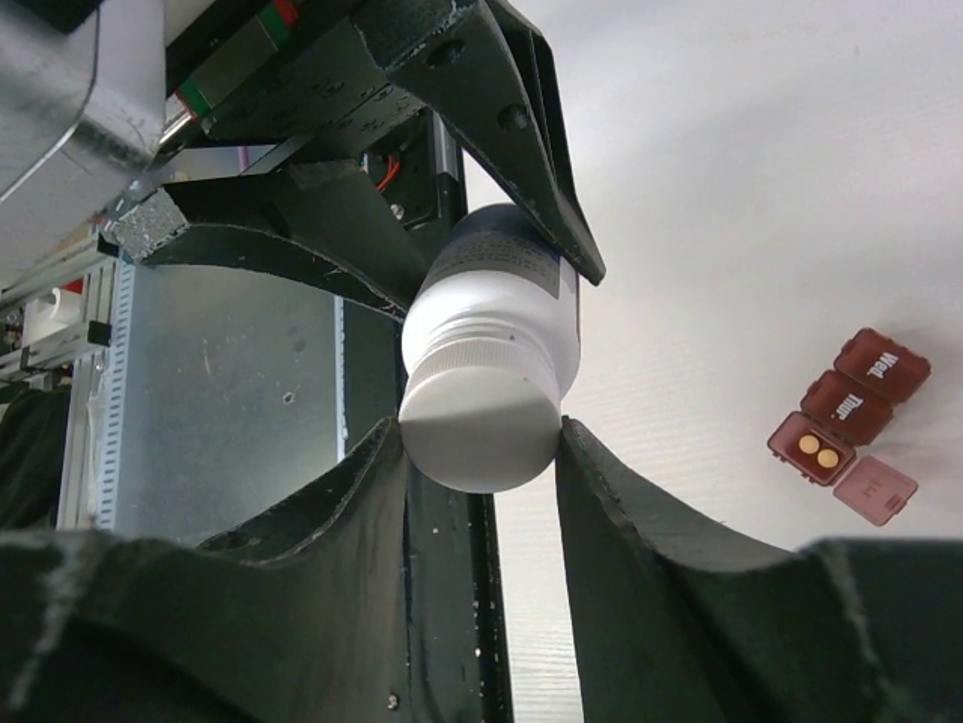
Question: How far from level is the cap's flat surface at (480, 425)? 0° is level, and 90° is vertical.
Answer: 50°

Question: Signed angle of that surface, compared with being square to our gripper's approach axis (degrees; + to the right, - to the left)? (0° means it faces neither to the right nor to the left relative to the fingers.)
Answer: -3

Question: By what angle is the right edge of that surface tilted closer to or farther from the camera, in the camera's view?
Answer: 4° closer

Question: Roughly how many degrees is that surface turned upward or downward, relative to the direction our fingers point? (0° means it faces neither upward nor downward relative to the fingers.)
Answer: 19° up

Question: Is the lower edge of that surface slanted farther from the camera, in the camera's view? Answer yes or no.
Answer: yes

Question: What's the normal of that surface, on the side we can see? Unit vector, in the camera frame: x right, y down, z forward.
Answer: x=-0.06, y=0.52, z=-0.85

